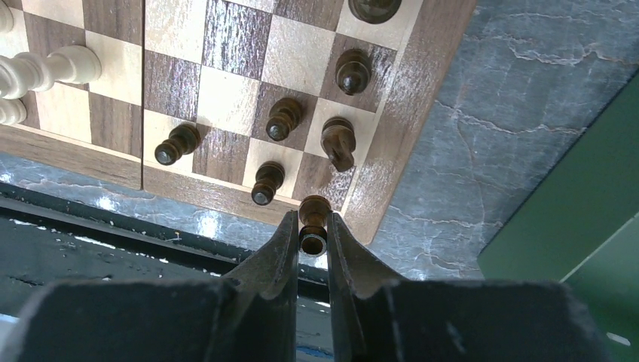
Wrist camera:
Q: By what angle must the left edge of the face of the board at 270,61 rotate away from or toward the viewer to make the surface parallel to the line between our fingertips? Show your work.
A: Normal (right, down, forward): [-0.07, 0.46, -0.89]
Line between the fingertips: [1.00, -0.01, 0.01]
Result: turn it toward the viewer by 4°
